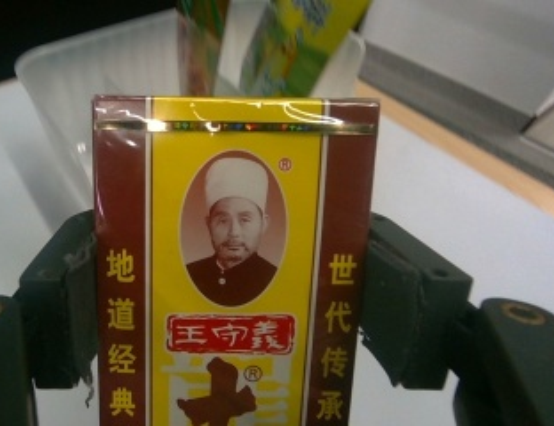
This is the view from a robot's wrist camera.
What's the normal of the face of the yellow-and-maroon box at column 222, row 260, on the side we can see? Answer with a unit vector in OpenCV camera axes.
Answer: x=0.21, y=0.14, z=-0.97
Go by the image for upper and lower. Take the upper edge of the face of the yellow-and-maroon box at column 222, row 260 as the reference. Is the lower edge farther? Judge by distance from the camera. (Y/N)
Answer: Y
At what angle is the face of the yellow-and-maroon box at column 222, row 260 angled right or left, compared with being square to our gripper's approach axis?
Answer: 1° left
